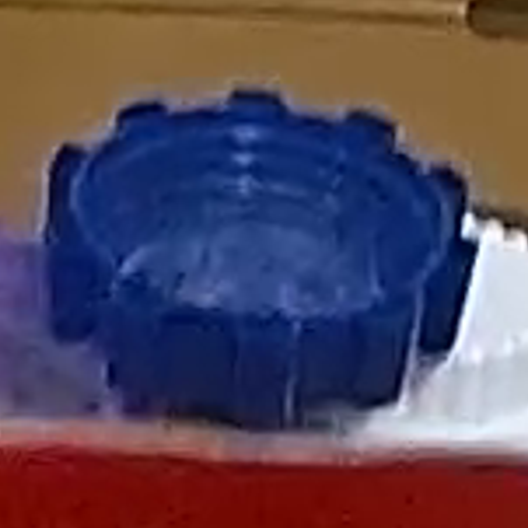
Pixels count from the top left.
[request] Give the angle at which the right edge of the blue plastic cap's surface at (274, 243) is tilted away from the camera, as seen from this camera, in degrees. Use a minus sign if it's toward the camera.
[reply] 9
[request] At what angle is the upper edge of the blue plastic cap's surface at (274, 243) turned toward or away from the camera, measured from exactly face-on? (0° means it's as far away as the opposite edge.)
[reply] Away by 53°.
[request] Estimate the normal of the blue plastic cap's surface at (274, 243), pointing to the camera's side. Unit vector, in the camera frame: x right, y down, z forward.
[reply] x=0.10, y=-0.79, z=-0.61
